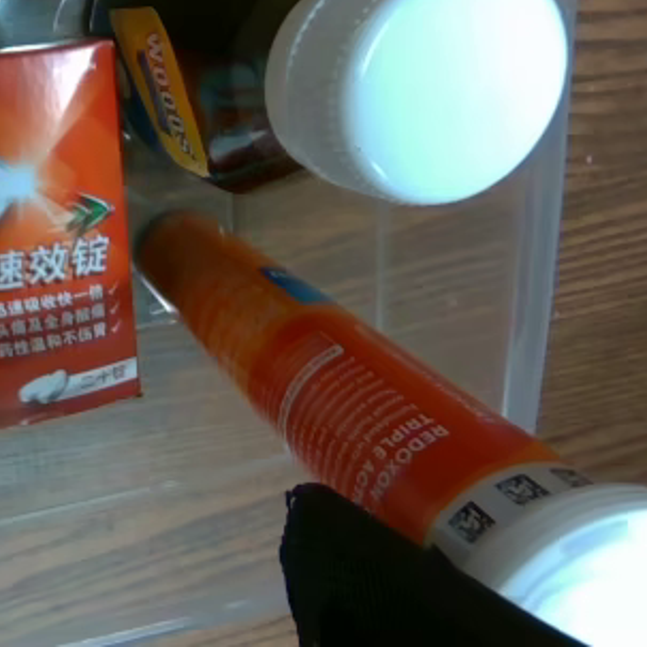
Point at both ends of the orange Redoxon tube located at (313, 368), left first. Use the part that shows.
(149, 225) and (518, 548)
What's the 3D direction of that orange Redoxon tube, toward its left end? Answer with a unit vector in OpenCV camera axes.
[-0.50, -0.40, 0.77]
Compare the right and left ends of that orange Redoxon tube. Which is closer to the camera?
Right.
